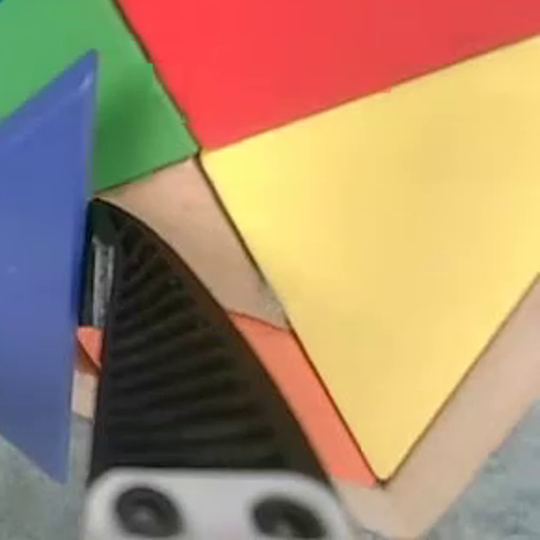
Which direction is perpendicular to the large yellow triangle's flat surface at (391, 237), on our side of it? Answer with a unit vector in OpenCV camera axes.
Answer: [0.02, 0.62, -0.79]
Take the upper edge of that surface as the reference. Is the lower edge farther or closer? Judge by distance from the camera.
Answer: farther
